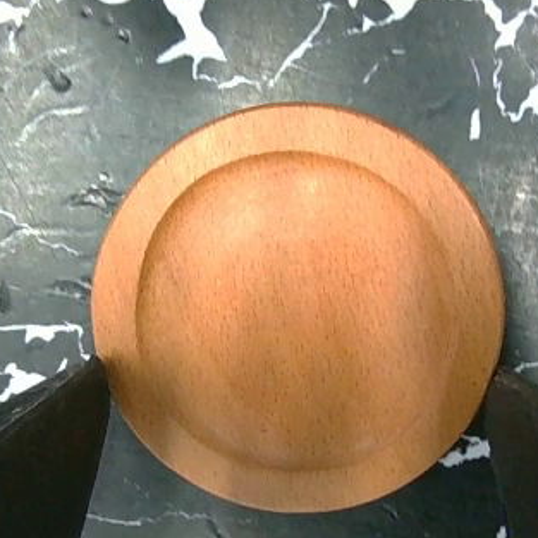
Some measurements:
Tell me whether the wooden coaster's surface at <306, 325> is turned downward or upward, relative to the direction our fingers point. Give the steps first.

Normal (right, down, forward): [-0.14, 0.16, -0.98]
Fingers: [0.04, -0.74, 0.67]
Result: Up.

